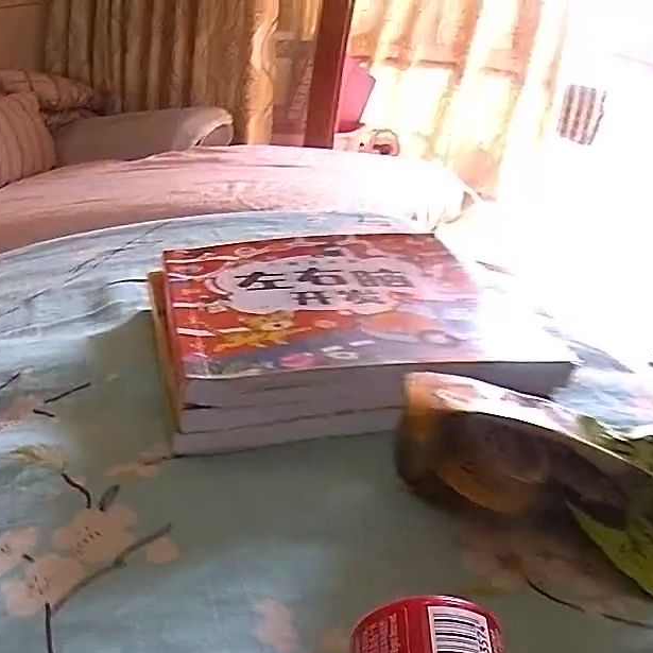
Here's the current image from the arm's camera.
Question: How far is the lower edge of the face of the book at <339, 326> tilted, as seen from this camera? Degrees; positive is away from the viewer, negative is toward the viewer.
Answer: -67

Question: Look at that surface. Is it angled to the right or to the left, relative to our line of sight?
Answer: to the right

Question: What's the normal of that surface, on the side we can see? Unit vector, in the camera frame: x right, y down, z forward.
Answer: [0.08, -0.92, -0.39]

